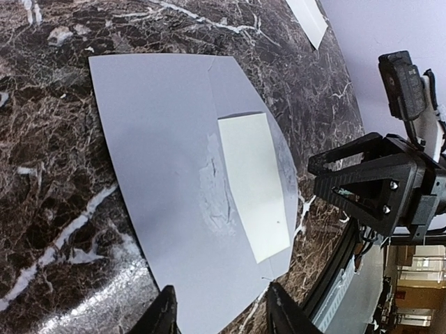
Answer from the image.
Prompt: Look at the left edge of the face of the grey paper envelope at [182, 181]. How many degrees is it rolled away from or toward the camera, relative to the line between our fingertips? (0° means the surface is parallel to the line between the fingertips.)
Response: Toward by 43 degrees

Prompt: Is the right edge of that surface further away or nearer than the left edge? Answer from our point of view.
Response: Further away

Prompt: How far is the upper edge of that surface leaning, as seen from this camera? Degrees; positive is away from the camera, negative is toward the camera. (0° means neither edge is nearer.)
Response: 3

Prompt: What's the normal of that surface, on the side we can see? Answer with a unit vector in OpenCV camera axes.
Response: x=0.68, y=-0.09, z=-0.72

